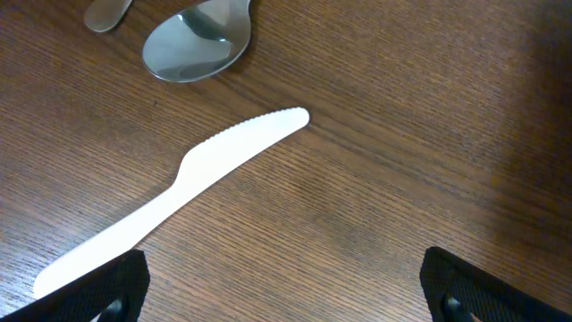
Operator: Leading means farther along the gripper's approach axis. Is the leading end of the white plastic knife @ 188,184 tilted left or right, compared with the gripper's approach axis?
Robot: Right.
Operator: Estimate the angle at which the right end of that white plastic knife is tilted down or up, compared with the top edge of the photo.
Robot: 37 degrees up.
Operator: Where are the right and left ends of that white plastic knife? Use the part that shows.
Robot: 300,100 and 36,298
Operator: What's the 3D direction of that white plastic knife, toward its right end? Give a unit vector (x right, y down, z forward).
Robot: (0.80, -0.60, 0.02)
